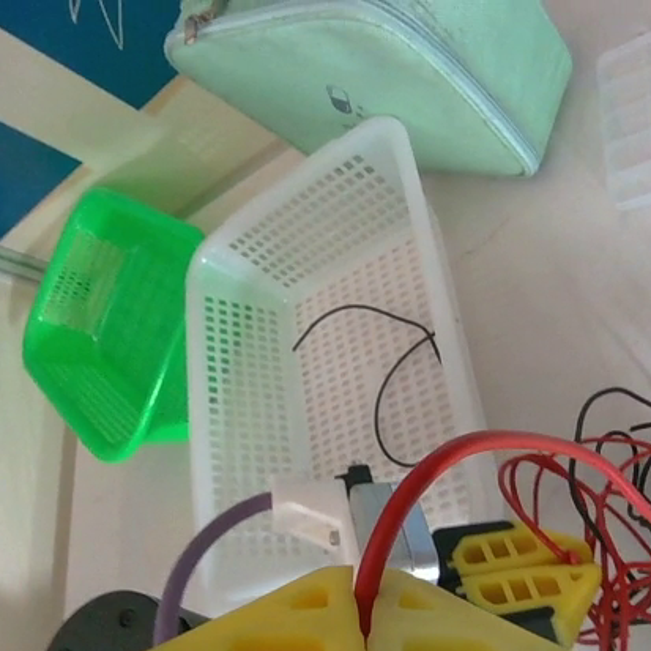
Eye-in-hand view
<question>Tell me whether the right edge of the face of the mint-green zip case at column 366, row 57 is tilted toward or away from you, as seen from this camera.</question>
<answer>toward</answer>
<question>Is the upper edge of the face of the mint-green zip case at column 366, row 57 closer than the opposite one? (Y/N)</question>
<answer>Y</answer>
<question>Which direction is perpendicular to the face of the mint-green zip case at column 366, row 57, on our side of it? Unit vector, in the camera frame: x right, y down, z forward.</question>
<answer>(-0.32, 0.95, -0.05)</answer>
